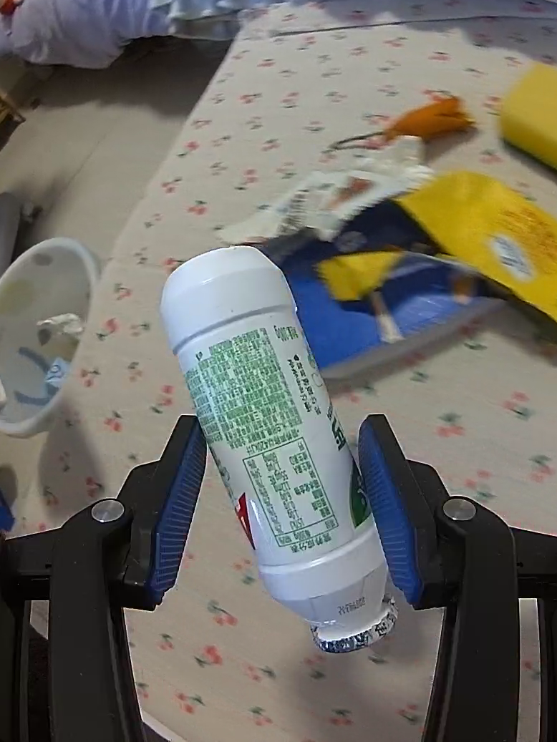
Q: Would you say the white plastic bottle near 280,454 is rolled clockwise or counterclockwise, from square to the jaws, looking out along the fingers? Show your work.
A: Ends: upper 207,251; lower 360,650
Axis, lower to upper (right, down, forward): [-0.35, -0.93, 0.10]
Fingers: [0.01, -0.37, 0.93]
Result: counterclockwise
